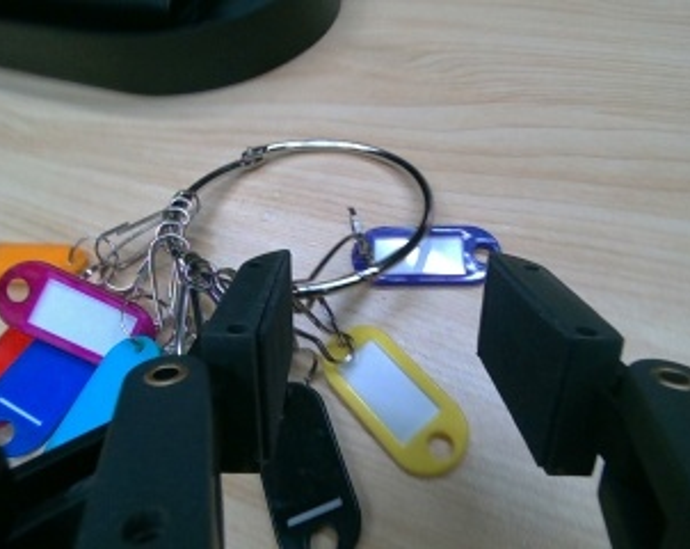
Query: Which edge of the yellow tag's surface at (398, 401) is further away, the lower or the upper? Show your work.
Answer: Normal (right, down, forward): [-0.08, -0.54, -0.84]
Result: Upper.
